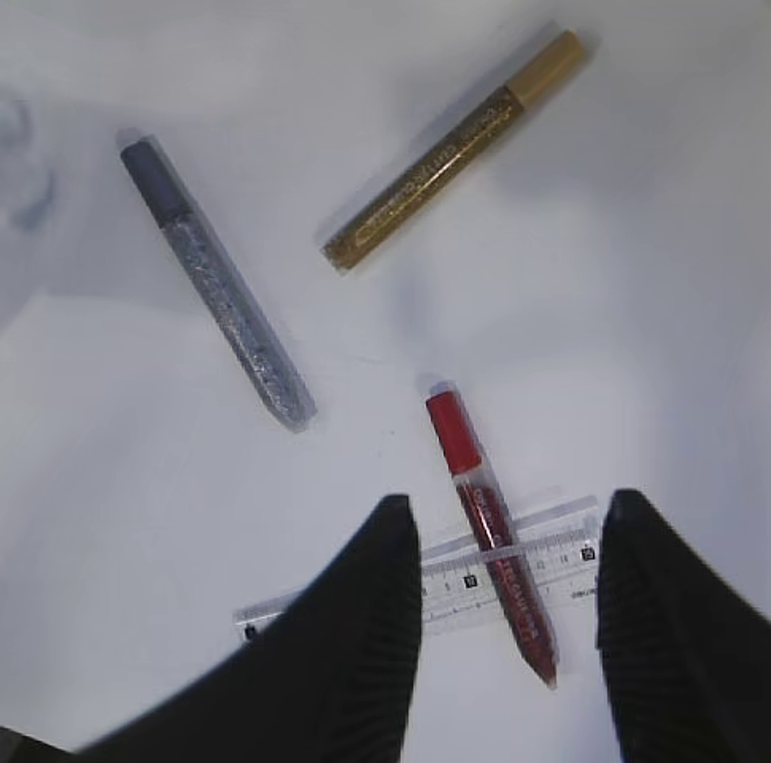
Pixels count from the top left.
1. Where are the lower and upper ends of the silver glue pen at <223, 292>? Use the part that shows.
<307, 426> and <130, 145>
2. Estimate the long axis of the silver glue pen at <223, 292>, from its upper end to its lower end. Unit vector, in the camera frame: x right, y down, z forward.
(0.52, 0.86, 0.04)
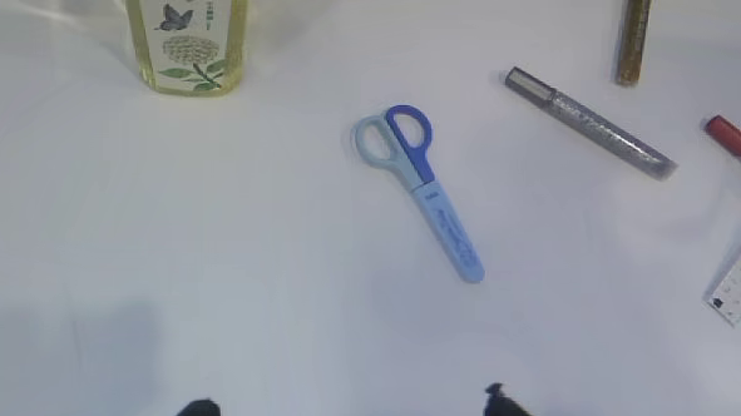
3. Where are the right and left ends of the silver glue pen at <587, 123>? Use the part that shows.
<671, 173> and <508, 74>
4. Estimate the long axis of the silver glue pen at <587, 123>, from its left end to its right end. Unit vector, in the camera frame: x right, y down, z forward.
(0.86, 0.50, 0.05)
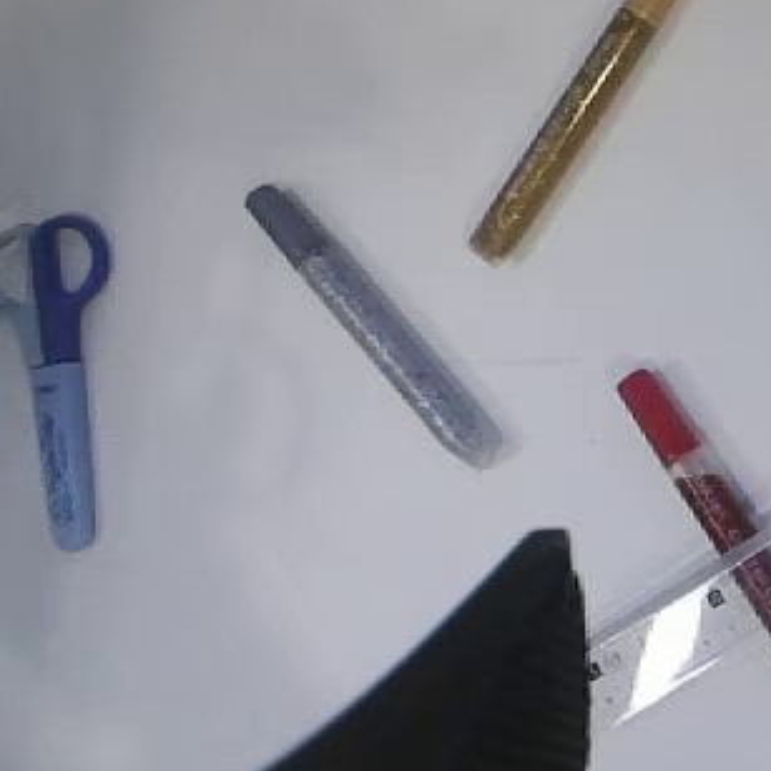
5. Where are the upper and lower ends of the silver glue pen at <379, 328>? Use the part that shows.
<257, 188> and <493, 461>
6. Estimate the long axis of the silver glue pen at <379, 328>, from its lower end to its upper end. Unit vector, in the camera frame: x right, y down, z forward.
(-0.59, -0.73, 0.36)
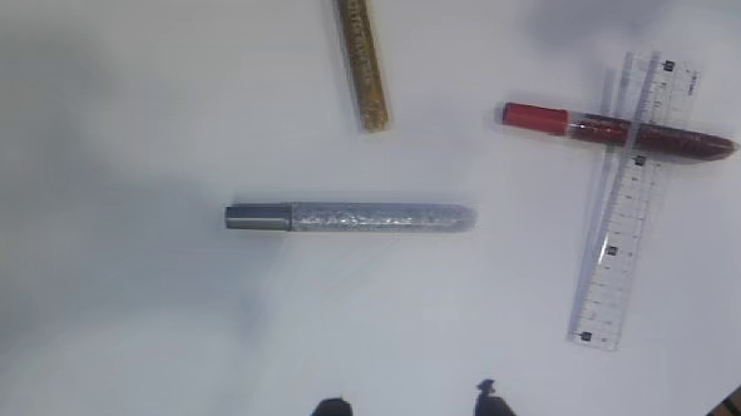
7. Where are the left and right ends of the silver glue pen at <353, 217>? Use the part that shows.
<226, 216> and <475, 218>
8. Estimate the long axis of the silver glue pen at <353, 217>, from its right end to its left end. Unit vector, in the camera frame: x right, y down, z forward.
(-1.00, -0.01, -0.04)
